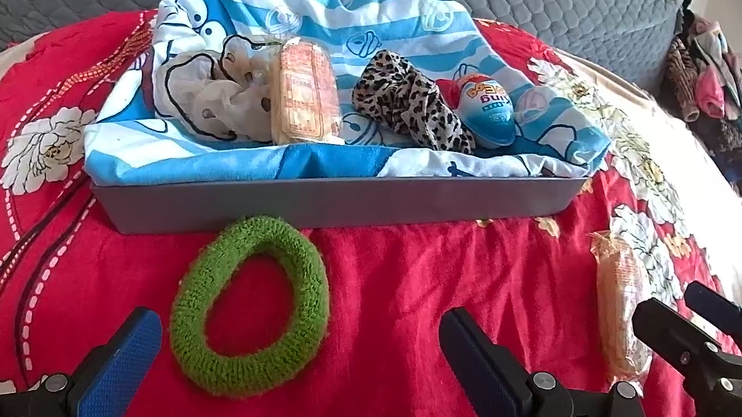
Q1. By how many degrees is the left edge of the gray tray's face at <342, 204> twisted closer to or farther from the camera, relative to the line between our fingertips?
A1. 4 degrees closer.

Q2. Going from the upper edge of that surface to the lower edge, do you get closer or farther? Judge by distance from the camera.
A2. Farther.

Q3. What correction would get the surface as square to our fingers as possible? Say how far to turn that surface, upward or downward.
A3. Turn it 35 degrees up.

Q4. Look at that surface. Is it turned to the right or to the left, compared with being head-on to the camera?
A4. Right.

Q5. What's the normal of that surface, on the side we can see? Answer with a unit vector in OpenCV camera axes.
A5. (0.20, 0.76, -0.61)

